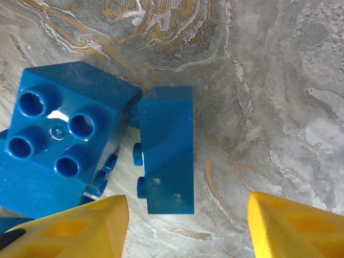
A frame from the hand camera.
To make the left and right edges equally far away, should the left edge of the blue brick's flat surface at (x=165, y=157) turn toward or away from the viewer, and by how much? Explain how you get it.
Normal (right, down, forward): (-0.03, 0.34, -0.94)
Result: turn it toward the viewer by 3 degrees

